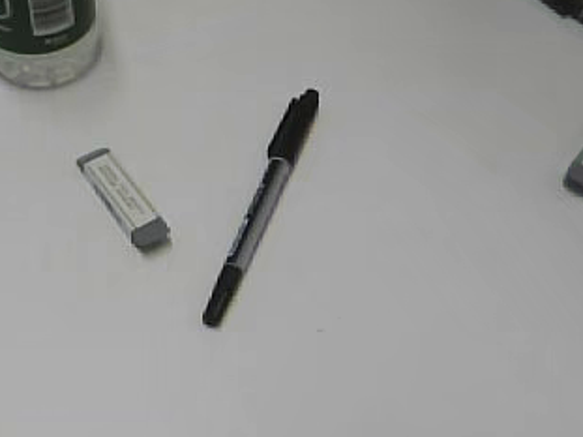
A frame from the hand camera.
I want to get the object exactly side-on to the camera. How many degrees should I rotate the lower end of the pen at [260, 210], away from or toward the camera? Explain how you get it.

Ends: lower [210, 327]; upper [311, 89]
Axis, upper to lower (right, down, forward): x=-0.29, y=0.75, z=-0.59
Result: turn it away from the camera by 37°

